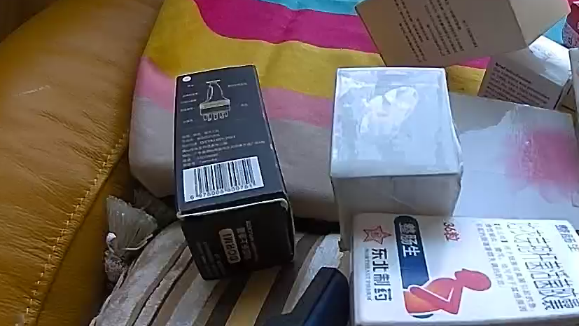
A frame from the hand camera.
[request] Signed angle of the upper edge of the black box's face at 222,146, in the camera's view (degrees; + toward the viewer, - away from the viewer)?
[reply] -49
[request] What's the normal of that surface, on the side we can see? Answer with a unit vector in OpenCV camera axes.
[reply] x=-0.08, y=-0.71, z=-0.70
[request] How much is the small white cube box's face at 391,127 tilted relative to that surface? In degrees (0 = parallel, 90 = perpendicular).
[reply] 14 degrees.
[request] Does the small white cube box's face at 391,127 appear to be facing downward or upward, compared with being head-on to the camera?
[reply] Upward.
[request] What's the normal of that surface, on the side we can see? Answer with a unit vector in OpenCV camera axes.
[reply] x=-0.21, y=-0.54, z=-0.81
